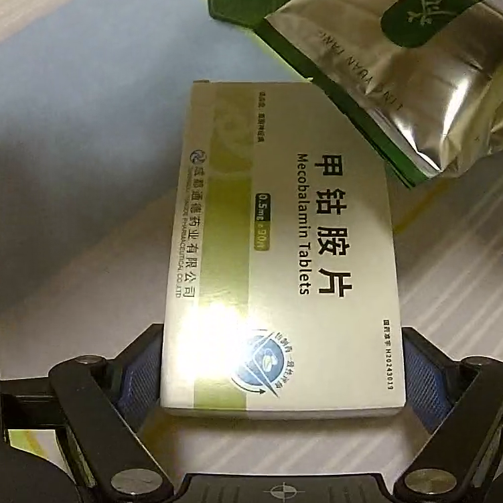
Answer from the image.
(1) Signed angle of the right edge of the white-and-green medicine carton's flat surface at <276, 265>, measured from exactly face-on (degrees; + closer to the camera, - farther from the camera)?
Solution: 0
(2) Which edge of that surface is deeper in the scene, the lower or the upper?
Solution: upper
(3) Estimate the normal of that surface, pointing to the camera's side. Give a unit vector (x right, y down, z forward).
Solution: x=-0.05, y=-0.42, z=-0.91
